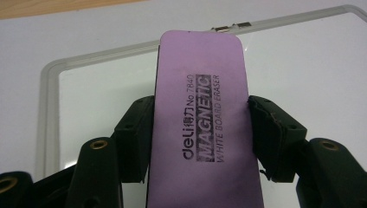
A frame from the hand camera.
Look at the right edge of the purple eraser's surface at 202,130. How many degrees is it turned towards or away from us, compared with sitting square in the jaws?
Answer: 5 deg away from us
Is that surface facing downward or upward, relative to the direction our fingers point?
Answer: upward
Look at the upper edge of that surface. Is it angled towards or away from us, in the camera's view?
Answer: away from us
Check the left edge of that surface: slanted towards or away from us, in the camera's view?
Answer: towards us
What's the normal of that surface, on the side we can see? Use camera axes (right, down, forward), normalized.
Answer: x=0.08, y=-0.36, z=-0.93
